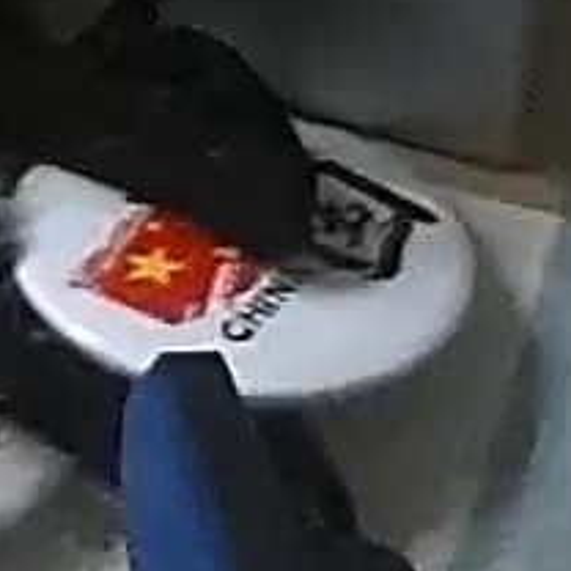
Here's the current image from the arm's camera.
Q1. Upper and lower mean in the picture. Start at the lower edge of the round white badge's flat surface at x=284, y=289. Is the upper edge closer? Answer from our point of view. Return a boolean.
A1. False

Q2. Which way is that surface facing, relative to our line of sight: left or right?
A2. Right

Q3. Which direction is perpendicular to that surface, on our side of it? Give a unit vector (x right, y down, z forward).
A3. (0.17, -0.73, -0.66)

